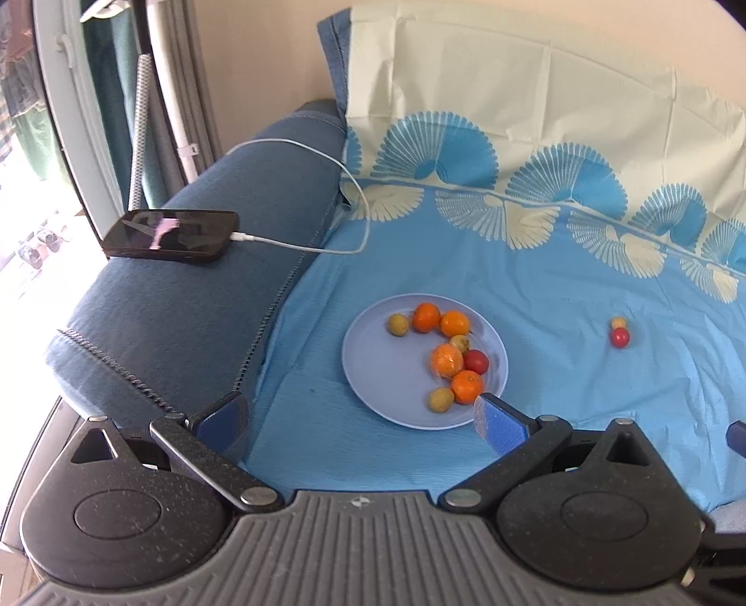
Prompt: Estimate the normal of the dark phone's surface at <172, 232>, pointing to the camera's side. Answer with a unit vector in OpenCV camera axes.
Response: [0.13, -0.65, -0.75]

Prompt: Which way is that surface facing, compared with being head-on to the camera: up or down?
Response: up

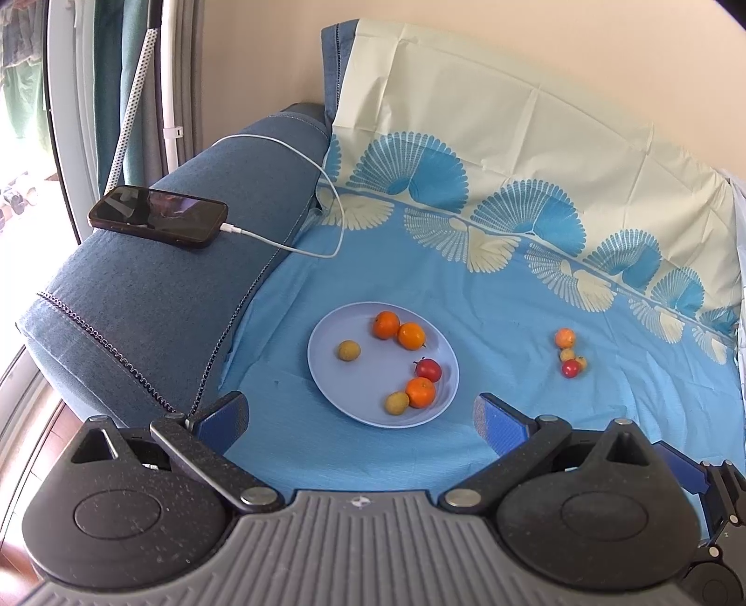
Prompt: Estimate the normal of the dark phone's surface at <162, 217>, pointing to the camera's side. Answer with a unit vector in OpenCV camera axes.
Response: [0.32, -0.63, -0.70]

